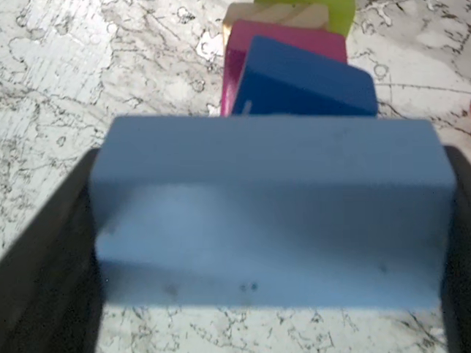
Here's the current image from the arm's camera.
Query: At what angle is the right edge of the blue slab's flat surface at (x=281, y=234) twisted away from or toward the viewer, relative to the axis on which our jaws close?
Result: 0 deg.
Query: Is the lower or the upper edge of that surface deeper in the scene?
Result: The lower edge.
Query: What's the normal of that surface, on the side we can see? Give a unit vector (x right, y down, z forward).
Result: (-0.05, 0.73, -0.68)
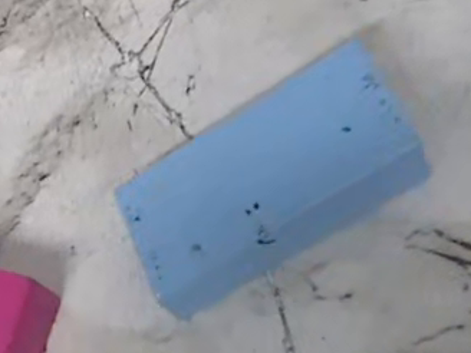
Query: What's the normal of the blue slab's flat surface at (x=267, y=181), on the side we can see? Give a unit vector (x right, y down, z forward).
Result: (-0.33, -0.40, -0.86)
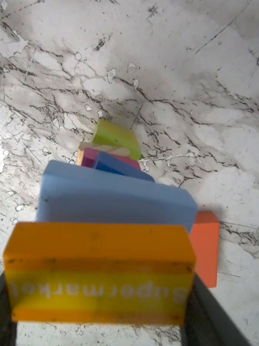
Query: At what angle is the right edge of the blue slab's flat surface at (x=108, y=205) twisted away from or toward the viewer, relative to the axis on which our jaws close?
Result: Toward the viewer by 1 deg.
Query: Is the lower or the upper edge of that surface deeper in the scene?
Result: The lower edge.
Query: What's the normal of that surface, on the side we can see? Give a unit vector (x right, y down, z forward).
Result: (0.10, 0.35, -0.93)
